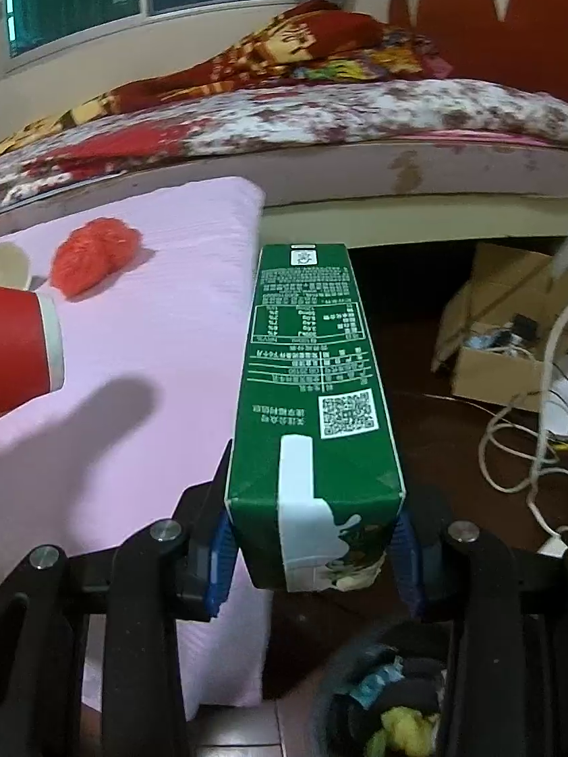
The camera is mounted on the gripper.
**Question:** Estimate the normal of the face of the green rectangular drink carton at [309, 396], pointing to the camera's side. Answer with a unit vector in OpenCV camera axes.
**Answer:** (-0.06, -0.71, -0.71)

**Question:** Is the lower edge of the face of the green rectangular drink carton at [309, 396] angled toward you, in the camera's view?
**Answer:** yes

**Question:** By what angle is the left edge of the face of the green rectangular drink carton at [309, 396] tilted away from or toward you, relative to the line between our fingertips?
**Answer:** 1 degree away

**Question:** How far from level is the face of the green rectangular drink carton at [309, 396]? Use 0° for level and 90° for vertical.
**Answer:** 4 degrees

